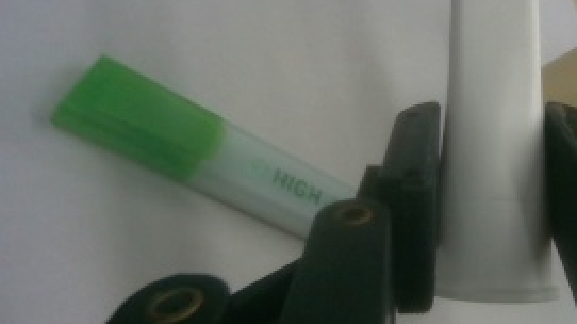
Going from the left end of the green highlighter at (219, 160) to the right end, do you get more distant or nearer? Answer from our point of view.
More distant.
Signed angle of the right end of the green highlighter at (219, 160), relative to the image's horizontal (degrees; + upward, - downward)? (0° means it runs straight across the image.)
-26
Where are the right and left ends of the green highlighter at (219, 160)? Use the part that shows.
(339, 219) and (72, 88)
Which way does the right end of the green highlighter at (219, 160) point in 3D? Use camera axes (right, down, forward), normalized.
x=0.83, y=0.47, z=0.29
